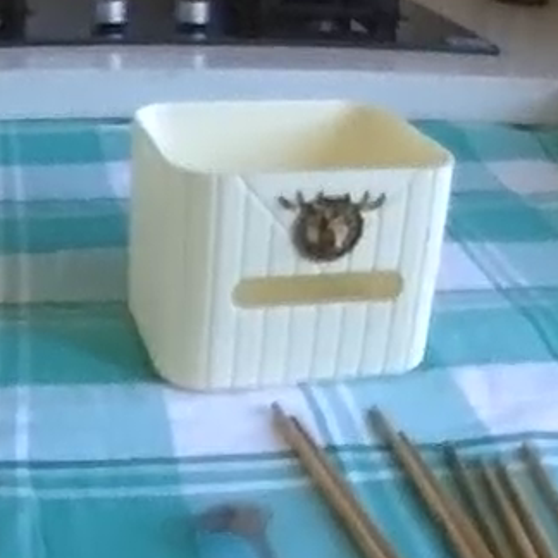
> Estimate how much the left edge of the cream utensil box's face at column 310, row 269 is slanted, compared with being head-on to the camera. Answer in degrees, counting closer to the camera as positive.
22
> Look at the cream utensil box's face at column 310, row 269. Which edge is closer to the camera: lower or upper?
the upper edge
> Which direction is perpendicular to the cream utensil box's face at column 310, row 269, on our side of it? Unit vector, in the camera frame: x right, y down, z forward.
[0.31, 0.44, -0.85]
